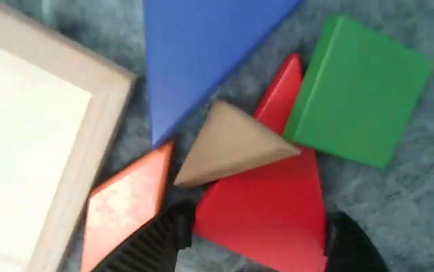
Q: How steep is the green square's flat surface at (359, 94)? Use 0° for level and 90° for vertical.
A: 12°
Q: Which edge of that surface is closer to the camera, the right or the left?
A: left
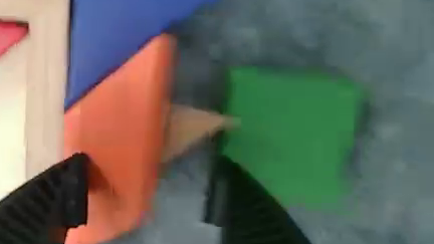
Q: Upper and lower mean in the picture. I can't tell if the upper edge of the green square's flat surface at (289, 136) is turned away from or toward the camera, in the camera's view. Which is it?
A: toward
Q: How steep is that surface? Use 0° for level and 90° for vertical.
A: 1°
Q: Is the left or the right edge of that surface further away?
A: right
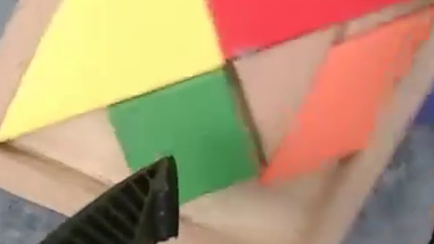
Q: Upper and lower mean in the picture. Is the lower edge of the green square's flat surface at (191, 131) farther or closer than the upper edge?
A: farther
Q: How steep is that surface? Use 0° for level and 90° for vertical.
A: 1°
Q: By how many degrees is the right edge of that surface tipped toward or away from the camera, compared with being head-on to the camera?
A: 7° away
